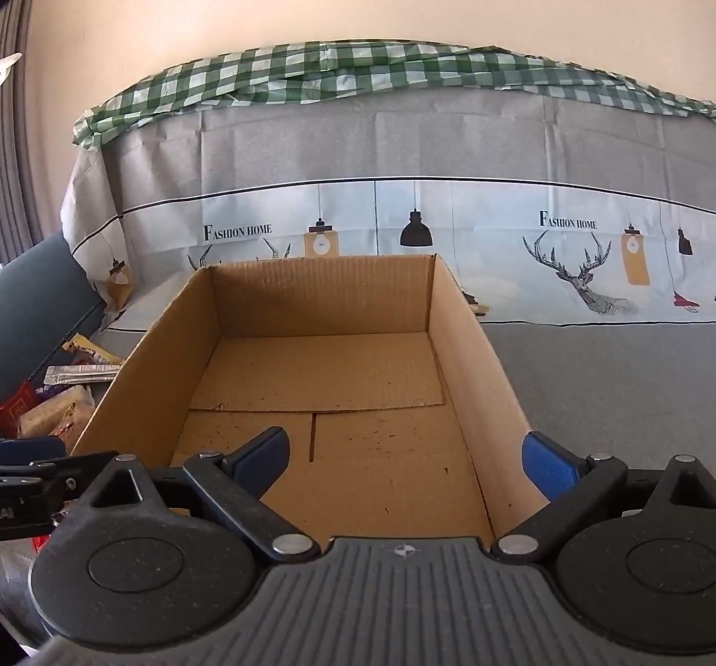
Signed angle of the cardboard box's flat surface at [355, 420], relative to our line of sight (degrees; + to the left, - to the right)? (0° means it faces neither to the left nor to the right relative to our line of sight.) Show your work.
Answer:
Normal (right, down, forward): [-0.05, -0.83, -0.55]
Result: 5
